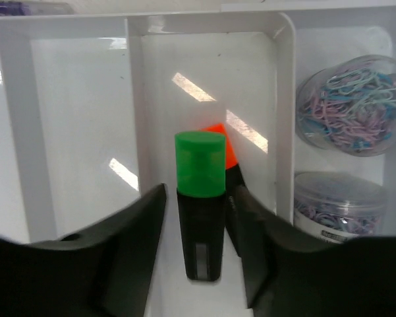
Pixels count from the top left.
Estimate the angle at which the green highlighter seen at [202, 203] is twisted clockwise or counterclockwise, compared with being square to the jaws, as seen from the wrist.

0°

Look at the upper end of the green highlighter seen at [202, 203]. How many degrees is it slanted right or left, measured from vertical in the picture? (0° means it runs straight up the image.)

left by 1°

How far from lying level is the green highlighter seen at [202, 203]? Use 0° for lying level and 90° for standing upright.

13°

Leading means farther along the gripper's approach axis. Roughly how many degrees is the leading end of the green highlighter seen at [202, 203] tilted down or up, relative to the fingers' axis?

up by 61°

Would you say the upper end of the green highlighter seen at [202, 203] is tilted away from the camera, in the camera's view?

no

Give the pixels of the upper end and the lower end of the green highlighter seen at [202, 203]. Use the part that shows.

[201, 130] and [203, 281]

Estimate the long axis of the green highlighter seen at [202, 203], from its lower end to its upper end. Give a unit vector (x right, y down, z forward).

(-0.02, -0.93, -0.36)

